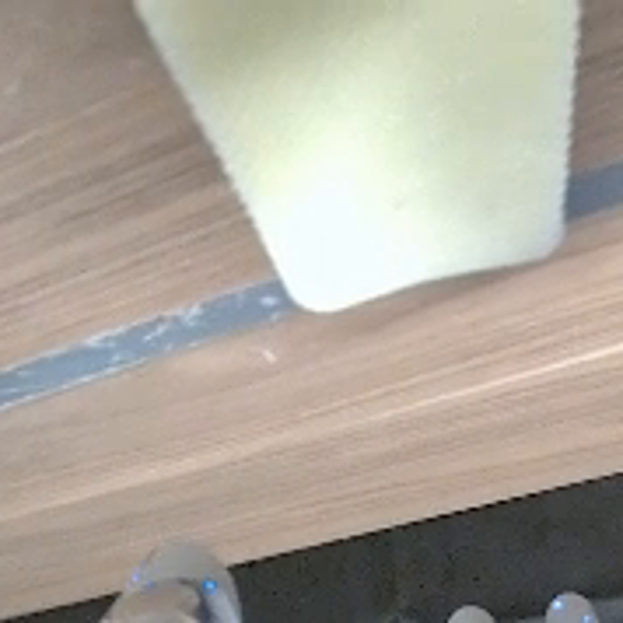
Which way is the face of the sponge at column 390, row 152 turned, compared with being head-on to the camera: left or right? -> right
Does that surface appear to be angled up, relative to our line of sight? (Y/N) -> N
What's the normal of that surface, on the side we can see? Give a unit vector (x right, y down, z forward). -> (0.08, 0.84, -0.54)
